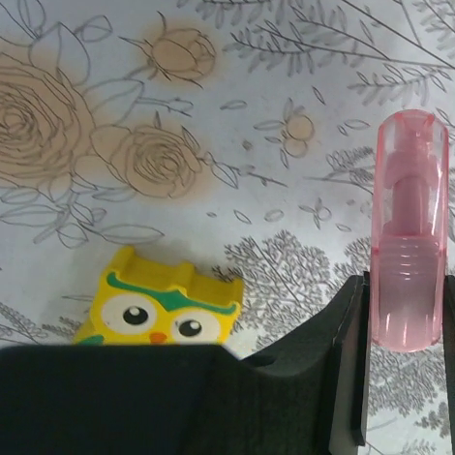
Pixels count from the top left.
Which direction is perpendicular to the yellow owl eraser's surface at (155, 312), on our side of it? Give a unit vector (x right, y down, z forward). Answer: (-0.09, 0.39, -0.92)
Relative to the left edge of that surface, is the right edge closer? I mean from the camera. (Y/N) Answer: Y
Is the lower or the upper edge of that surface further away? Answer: The lower edge.
